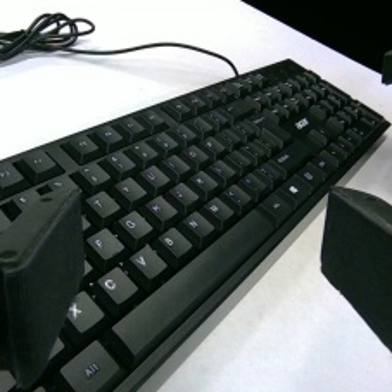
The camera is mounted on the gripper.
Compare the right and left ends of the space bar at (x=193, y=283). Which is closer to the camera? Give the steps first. Ends: right (x=266, y=217); left (x=115, y=354)
Axis, left to right (right, down, forward): [0.61, -0.41, 0.68]
Result: The left end.
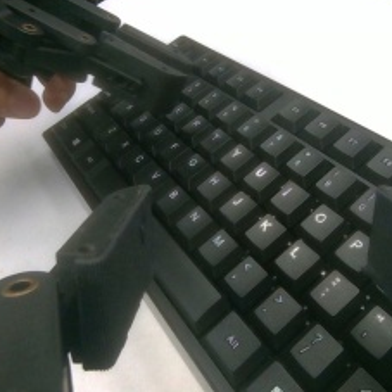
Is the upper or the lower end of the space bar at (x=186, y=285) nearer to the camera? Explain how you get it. Ends: upper (x=159, y=247); lower (x=213, y=324)
Axis, lower to upper (right, down, forward): [-0.50, -0.54, 0.67]
Result: The lower end.
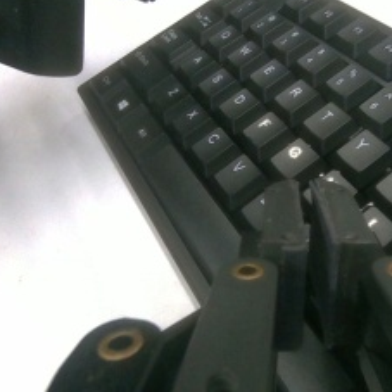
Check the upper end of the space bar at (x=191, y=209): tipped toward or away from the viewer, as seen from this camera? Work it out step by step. Ends: upper (x=153, y=148); lower (x=229, y=269)
Axis, lower to upper (right, down, forward): [-0.43, -0.66, 0.61]
Result: Away from the viewer.
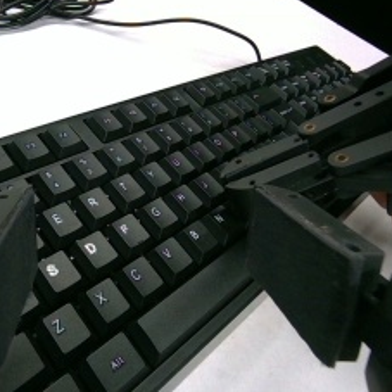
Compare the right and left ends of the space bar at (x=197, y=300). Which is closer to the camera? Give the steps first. Ends: right (x=252, y=250); left (x=141, y=352)
Axis, left to right (right, down, forward): [0.59, -0.39, 0.71]
Result: The left end.
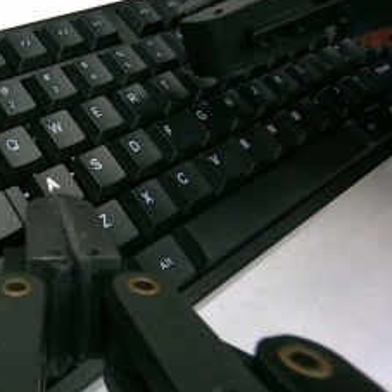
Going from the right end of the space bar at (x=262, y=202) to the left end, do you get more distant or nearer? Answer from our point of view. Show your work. Ends: left (x=185, y=255); right (x=355, y=138)
Axis, right to left (right, down, forward): [-0.59, 0.39, -0.71]
Result: Nearer.
